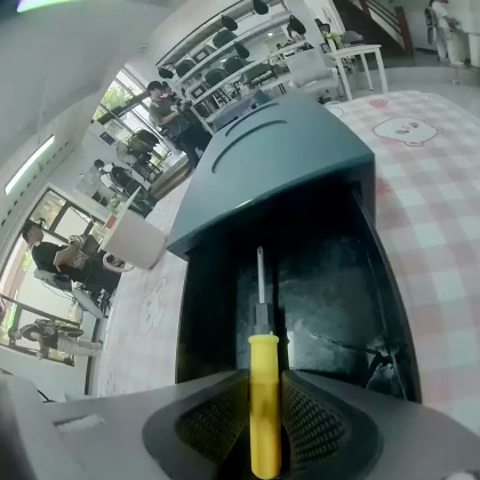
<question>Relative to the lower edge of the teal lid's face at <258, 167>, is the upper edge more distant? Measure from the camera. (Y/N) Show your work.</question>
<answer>Normal (right, down, forward): x=-0.58, y=-0.54, z=-0.61
Result: Y</answer>
